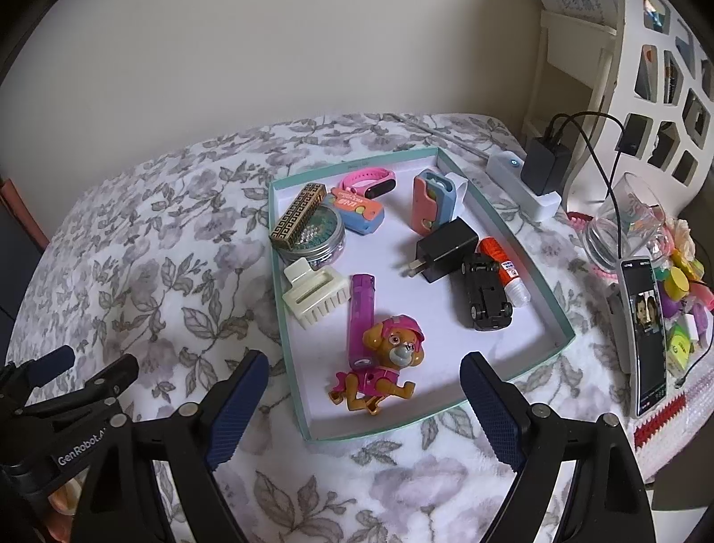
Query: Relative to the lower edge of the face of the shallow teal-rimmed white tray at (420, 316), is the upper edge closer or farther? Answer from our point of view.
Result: Farther.
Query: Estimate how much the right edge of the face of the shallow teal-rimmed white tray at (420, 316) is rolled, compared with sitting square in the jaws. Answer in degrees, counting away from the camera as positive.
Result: -5
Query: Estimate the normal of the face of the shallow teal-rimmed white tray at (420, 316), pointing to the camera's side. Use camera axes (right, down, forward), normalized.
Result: (-0.09, -0.57, -0.82)
